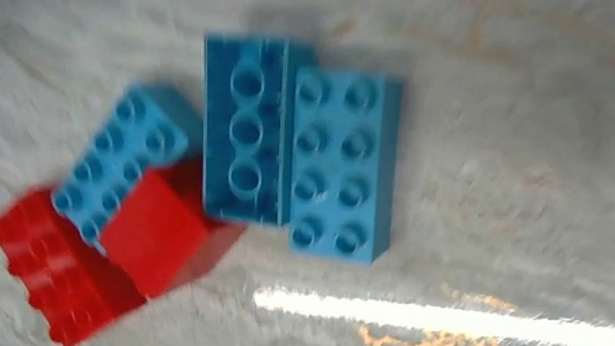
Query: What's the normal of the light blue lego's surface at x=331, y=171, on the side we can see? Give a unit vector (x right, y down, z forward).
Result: [-0.40, 0.11, -0.91]
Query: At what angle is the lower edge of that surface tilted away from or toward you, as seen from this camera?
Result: 7° away from me
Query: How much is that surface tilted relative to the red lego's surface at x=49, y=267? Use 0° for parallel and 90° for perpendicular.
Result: 3°
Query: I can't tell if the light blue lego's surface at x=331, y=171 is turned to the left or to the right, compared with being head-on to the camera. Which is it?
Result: to the left
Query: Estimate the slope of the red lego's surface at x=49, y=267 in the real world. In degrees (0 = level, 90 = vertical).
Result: 5°
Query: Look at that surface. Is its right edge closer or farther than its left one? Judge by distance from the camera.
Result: closer
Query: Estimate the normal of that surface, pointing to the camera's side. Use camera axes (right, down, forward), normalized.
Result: [-0.38, 0.07, -0.92]
